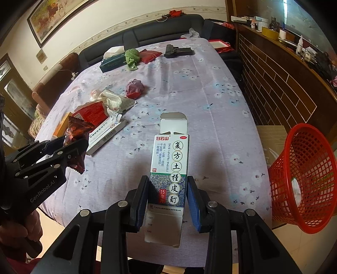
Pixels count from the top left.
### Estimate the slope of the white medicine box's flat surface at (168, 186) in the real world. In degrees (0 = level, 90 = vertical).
11 degrees

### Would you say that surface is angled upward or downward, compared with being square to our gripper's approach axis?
upward

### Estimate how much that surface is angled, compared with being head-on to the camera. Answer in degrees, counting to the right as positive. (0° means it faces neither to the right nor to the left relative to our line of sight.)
-11

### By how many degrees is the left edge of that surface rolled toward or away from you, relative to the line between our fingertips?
away from me by 13 degrees

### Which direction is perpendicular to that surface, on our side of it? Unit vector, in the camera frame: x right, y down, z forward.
x=-0.20, y=-0.37, z=-0.91

